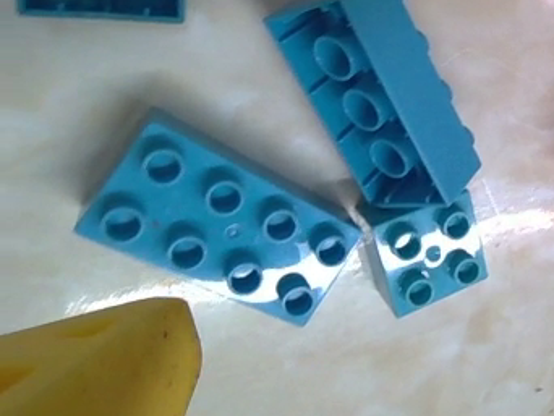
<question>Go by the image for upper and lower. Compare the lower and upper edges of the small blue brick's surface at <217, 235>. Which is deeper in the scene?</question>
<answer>The lower edge.</answer>
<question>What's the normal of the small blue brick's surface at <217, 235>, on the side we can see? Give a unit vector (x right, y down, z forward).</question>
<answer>[0.18, 0.28, -0.94]</answer>
